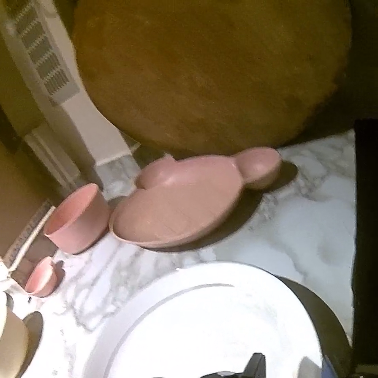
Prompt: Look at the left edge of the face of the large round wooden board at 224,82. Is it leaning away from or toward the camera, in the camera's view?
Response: away

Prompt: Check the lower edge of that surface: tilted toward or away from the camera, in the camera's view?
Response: away

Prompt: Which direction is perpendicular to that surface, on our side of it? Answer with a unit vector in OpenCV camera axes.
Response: x=-0.33, y=0.65, z=-0.68

